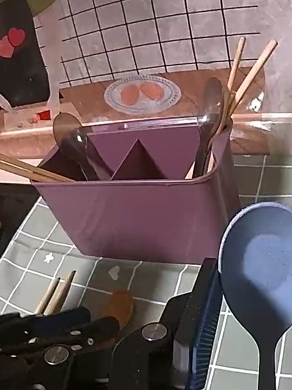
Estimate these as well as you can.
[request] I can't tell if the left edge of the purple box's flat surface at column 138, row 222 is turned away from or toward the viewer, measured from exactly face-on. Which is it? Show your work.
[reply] Normal (right, down, forward): [-0.33, 0.69, -0.65]
Result: away from the viewer
